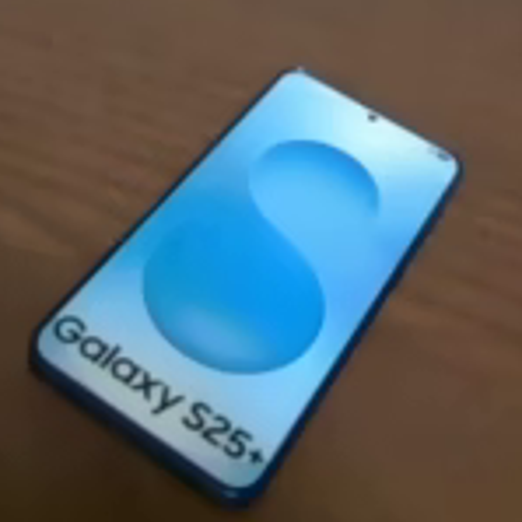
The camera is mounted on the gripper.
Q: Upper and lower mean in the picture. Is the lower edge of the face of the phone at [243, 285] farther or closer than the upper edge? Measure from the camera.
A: closer
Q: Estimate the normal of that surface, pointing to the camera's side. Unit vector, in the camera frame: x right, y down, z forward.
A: (0.24, -0.60, -0.76)
